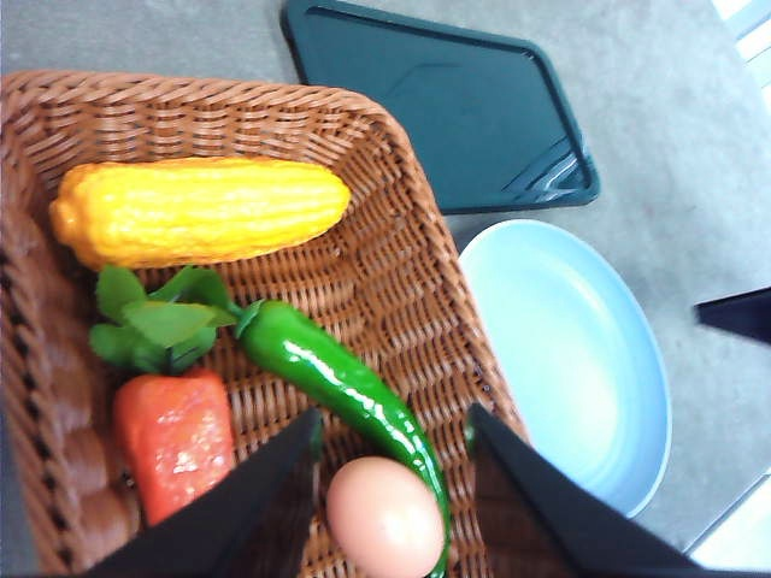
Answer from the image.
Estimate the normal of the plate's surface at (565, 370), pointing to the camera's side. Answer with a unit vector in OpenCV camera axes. x=0.50, y=-0.35, z=-0.79
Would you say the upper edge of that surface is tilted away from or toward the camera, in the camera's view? Away.
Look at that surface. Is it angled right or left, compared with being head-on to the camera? Right.
